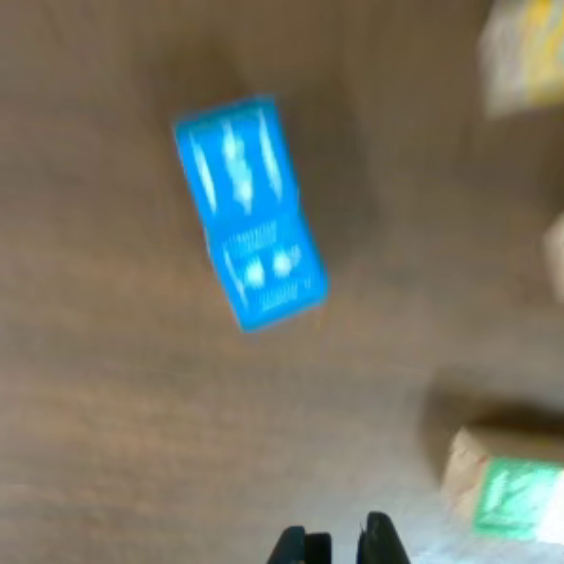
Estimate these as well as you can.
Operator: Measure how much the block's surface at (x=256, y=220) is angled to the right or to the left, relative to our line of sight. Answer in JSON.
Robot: {"direction": "right", "degrees": 6}
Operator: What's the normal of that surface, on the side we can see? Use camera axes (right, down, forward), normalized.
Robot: [0.14, 0.13, -0.98]
